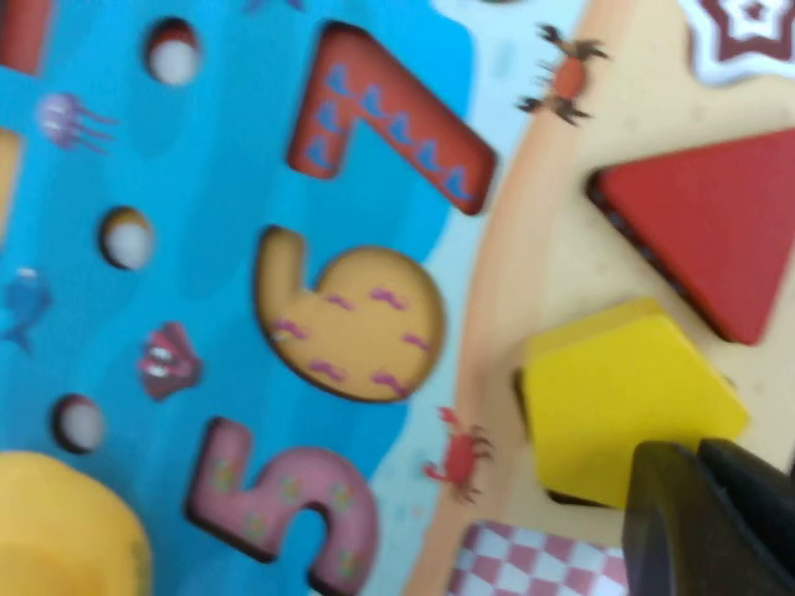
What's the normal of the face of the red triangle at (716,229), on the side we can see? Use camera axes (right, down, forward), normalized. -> [-0.19, 0.06, -0.98]
